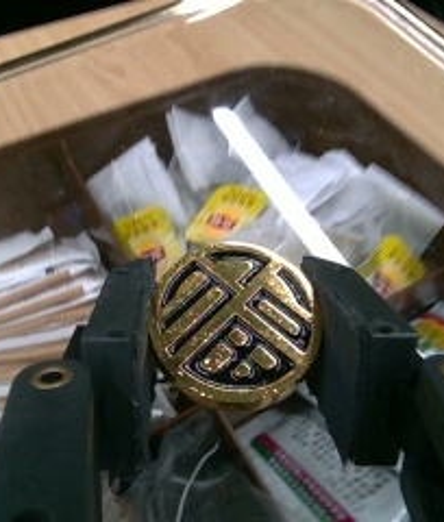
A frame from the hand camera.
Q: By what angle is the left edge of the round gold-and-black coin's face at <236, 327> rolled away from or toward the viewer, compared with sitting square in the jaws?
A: 5 degrees away from the viewer
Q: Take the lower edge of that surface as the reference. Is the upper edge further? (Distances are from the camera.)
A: Yep
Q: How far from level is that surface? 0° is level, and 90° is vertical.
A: 7 degrees
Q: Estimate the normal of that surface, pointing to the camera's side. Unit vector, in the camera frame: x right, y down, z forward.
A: (-0.02, -0.51, -0.86)
